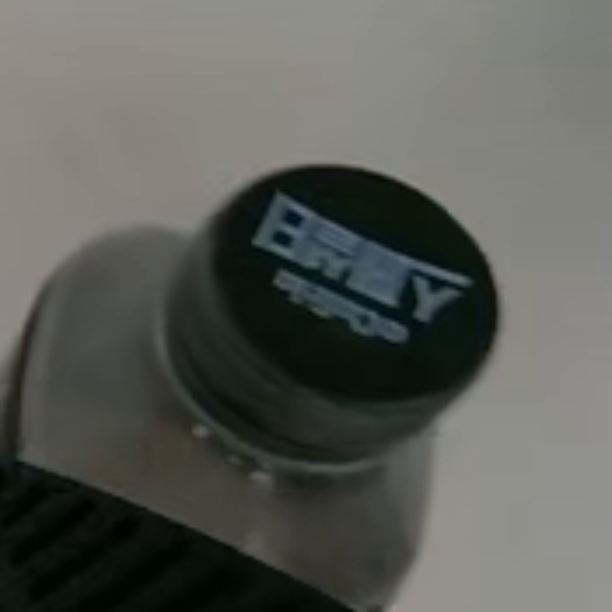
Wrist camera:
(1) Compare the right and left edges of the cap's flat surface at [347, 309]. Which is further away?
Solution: right
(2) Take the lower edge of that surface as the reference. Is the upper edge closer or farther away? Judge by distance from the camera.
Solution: farther away
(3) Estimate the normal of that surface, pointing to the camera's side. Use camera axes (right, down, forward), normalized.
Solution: x=0.38, y=-0.45, z=-0.81
